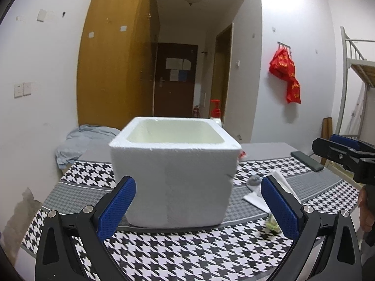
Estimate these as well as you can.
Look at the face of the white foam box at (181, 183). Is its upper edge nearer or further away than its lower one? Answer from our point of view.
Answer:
Nearer.
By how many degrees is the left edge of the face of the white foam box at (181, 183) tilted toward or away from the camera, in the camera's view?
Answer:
6 degrees toward.
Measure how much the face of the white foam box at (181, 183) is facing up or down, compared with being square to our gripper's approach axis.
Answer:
3 degrees down.
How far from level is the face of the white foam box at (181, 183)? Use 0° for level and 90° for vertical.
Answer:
90 degrees.
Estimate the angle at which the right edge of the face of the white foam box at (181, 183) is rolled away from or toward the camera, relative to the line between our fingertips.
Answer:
10 degrees away.
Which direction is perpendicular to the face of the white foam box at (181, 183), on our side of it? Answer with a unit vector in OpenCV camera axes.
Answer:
[0.11, 0.36, -0.93]
